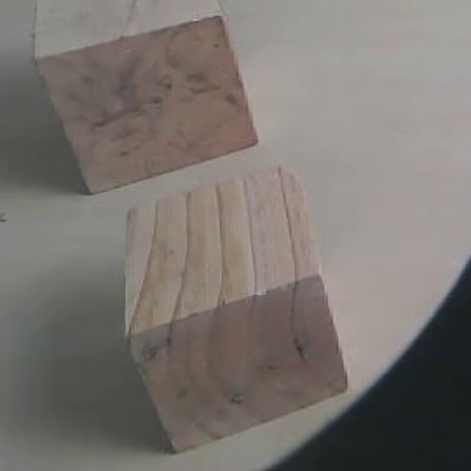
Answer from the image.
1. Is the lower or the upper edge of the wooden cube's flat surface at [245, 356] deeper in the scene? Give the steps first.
Normal (right, down, forward): (0.12, 0.64, -0.76)
Result: Lower.
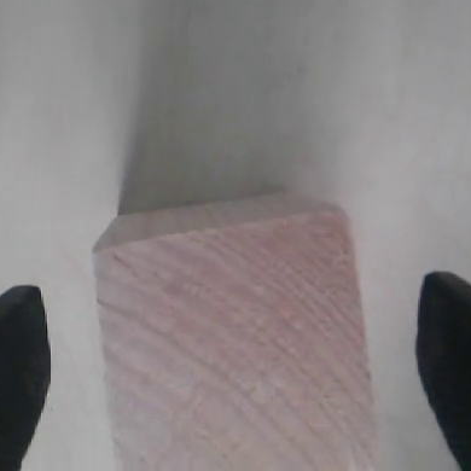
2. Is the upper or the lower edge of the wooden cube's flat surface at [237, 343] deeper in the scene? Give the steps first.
Normal (right, down, forward): (0.10, 0.10, -0.99)
Result: Lower.
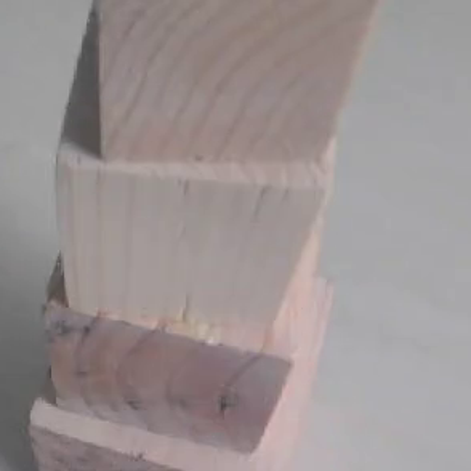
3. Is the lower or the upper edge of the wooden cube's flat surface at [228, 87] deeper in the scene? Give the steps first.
Normal (right, down, forward): (0.00, 0.79, -0.62)
Result: Lower.
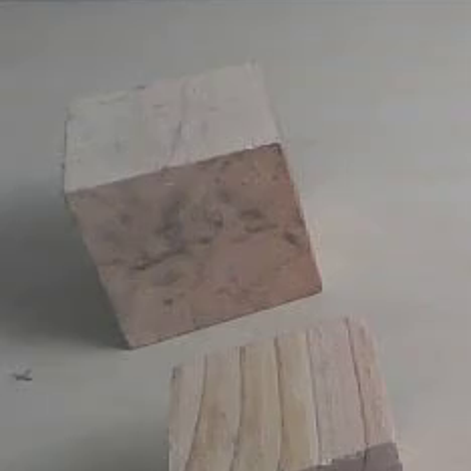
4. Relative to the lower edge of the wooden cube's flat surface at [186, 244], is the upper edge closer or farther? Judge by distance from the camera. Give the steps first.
Normal (right, down, forward): (-0.23, 0.59, -0.77)
Result: Closer.
